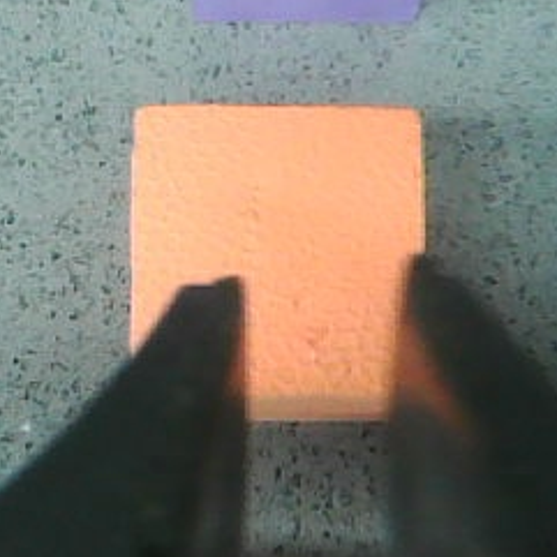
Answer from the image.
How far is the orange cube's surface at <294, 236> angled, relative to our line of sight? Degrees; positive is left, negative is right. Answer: 1
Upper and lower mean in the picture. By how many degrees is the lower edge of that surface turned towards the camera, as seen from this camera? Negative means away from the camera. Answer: 12
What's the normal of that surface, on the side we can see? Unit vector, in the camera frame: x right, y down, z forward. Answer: [-0.03, -0.17, -0.98]
